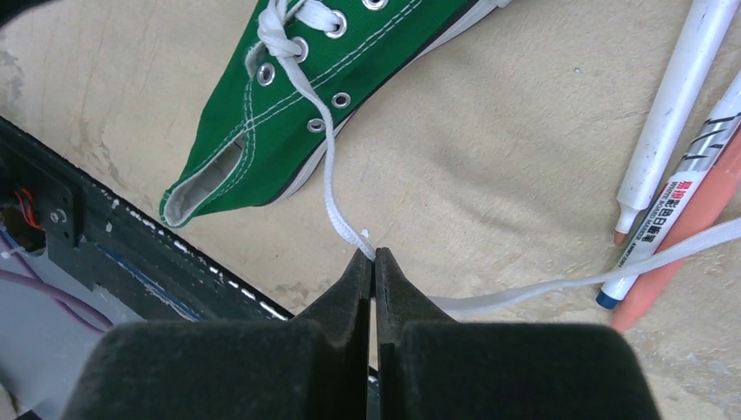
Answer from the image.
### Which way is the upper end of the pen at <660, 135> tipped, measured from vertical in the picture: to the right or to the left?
to the right

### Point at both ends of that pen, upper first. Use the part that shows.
<719, 0> and <615, 243>

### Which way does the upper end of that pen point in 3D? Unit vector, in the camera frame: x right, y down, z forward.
x=0.10, y=-0.91, z=-0.41

